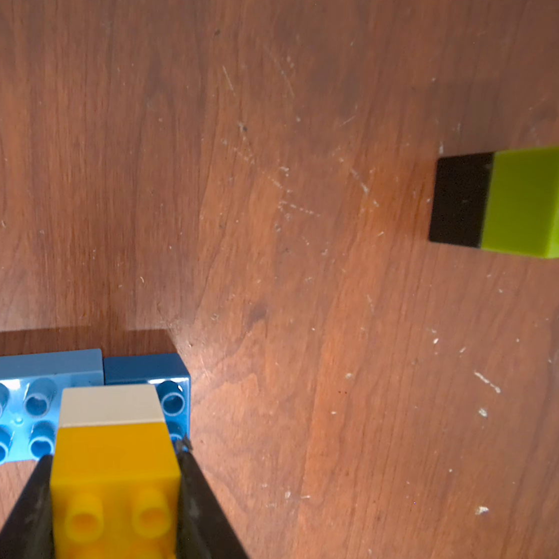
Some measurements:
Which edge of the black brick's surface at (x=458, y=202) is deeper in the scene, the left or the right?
The left edge.
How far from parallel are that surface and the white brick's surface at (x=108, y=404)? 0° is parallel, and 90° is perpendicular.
86°.
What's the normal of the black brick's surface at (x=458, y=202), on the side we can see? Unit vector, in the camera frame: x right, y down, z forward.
x=-0.86, y=0.10, z=-0.50
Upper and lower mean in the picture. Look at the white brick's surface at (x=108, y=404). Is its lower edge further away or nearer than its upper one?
Nearer.
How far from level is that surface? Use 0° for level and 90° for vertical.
85°.
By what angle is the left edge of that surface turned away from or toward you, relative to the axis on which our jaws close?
0°.
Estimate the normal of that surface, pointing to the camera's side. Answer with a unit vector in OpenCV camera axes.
x=0.12, y=-0.96, z=-0.26
